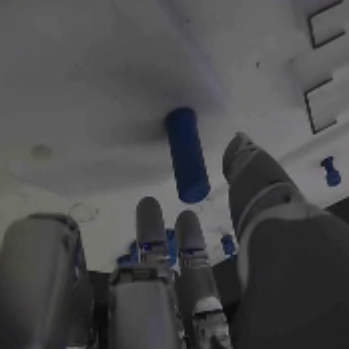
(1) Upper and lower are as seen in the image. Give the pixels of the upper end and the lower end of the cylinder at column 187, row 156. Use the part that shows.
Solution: column 179, row 108 and column 194, row 203
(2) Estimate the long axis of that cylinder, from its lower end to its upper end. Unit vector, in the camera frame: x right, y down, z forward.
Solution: x=-0.17, y=-0.89, z=0.43
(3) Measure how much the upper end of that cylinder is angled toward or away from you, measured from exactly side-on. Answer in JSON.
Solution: {"direction": "away", "degrees": 28}
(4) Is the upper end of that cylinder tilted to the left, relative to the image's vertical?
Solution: yes
